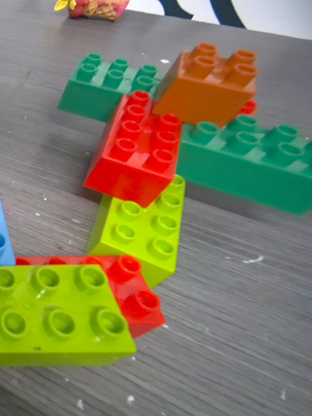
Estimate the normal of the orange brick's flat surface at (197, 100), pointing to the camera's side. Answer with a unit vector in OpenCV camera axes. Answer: x=0.11, y=0.59, z=-0.80
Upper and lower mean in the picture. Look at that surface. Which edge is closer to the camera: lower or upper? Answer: Upper
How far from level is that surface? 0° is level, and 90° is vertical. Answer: 83°
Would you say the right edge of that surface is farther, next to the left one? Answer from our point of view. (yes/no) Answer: Yes
